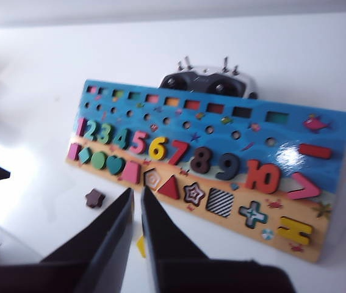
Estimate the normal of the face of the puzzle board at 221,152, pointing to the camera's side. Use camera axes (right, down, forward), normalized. (-0.46, -0.14, -0.88)
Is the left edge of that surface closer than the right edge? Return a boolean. False
